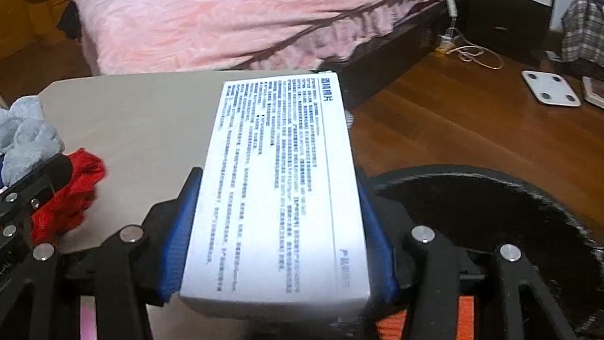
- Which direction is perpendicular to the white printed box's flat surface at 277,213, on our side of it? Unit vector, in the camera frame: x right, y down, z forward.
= [-0.02, -0.64, -0.77]
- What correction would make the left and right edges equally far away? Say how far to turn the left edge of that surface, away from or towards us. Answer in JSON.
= {"turn": "towards", "degrees": 5}
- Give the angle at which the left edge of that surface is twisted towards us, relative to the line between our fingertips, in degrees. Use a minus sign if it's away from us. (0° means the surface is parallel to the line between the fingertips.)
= -5
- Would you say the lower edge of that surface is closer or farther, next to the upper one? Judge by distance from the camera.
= Closer
